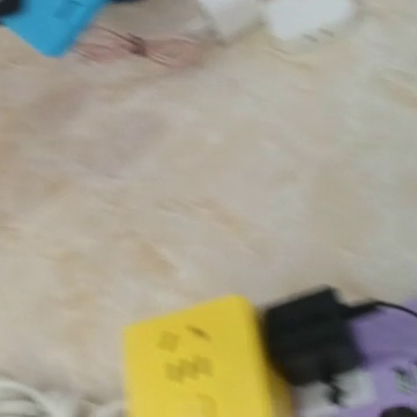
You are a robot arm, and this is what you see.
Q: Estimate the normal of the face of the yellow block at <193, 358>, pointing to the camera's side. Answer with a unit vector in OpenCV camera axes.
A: [-0.32, -0.45, -0.83]
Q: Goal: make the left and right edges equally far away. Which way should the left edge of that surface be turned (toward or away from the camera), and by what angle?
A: Turn it 20 deg toward the camera.
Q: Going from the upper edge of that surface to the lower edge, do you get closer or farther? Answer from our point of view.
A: Closer.
